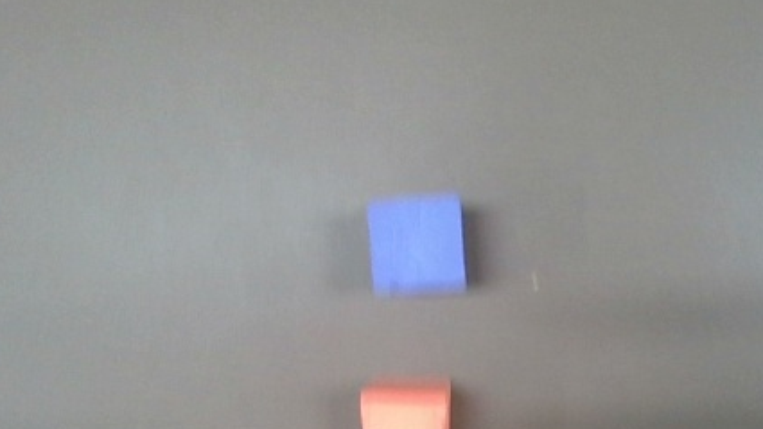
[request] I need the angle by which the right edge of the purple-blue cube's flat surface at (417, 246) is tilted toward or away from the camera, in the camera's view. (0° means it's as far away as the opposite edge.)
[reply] 4° toward the camera
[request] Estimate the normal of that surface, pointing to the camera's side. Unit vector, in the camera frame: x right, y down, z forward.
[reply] (-0.13, -0.03, -0.99)
